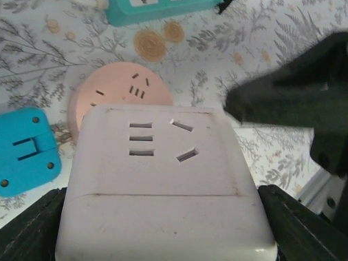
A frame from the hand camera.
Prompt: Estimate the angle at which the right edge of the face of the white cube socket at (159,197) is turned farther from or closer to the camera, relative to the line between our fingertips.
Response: Farther from the camera by 6°

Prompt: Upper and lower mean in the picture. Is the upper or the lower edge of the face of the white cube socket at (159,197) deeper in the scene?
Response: The upper edge

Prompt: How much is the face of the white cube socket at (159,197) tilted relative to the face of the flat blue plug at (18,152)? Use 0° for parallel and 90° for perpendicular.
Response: 46°

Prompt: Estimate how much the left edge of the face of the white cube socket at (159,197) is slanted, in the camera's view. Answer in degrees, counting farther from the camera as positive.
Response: -6

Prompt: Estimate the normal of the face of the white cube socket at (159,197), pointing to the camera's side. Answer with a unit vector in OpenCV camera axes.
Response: x=0.12, y=-0.73, z=-0.67

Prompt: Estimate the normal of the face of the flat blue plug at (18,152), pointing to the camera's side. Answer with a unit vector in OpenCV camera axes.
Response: x=0.56, y=-0.10, z=-0.82

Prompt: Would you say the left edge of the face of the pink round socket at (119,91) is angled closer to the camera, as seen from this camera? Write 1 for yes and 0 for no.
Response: 1

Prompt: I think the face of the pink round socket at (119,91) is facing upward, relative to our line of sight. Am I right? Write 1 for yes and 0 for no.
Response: 1

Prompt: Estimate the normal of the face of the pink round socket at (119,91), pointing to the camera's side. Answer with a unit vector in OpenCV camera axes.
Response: x=0.54, y=-0.11, z=-0.84

